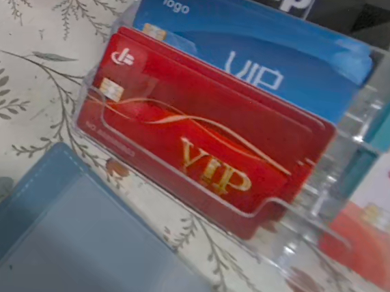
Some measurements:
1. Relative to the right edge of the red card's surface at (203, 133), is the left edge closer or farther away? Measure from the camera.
Farther away
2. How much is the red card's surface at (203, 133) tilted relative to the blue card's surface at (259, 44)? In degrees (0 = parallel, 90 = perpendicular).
1°
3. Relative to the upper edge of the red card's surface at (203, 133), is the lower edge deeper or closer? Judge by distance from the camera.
Deeper
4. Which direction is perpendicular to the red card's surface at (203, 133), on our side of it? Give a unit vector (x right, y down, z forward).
(-0.28, 0.24, -0.93)
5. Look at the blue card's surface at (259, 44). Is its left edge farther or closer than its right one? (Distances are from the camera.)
Farther
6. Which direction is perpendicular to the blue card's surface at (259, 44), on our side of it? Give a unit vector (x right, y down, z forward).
(-0.27, 0.22, -0.94)
